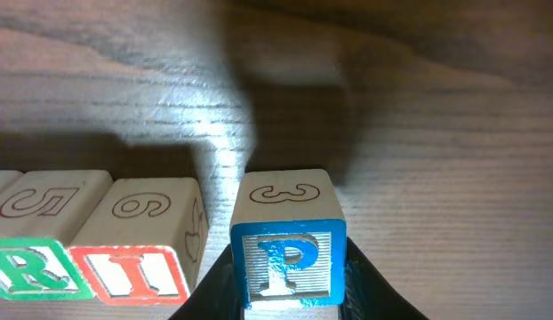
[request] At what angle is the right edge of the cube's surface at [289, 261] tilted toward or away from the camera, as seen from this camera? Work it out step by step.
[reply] Normal (right, down, forward): x=-0.01, y=0.31, z=-0.95
Result: away from the camera by 2°
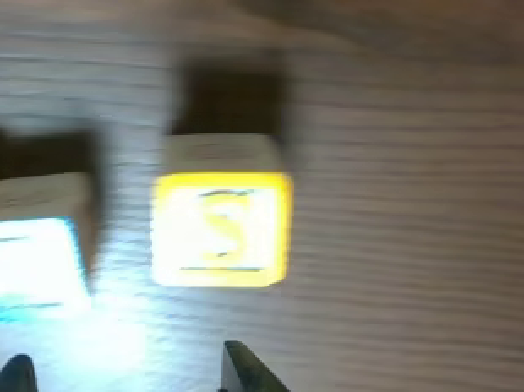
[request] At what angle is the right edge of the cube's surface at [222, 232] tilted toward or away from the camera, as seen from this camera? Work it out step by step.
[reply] Normal (right, down, forward): x=0.15, y=0.38, z=-0.91
Result: away from the camera by 6°
